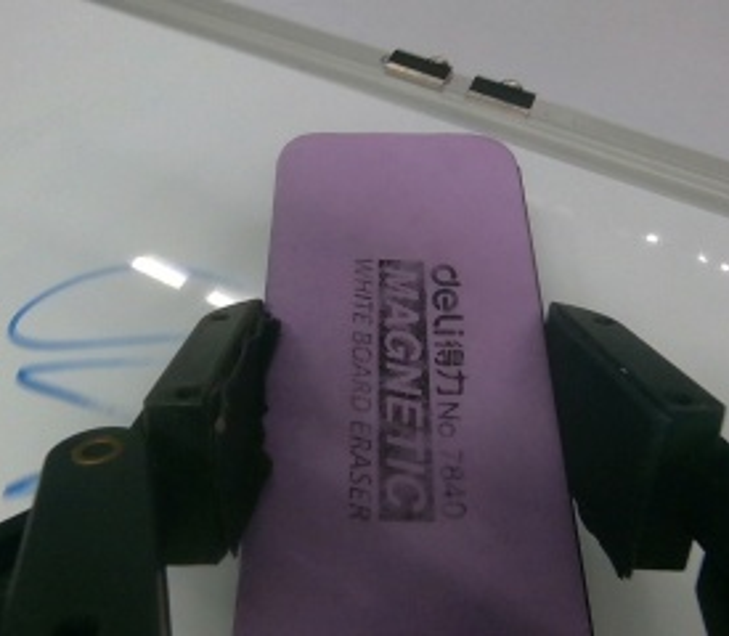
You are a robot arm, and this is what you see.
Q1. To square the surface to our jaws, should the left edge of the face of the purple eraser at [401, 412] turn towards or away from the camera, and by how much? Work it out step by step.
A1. Normal (right, down, forward): x=0.02, y=-0.41, z=-0.91
Line between the fingertips: x=1.00, y=0.01, z=0.04
Result: turn it towards the camera by 1 deg

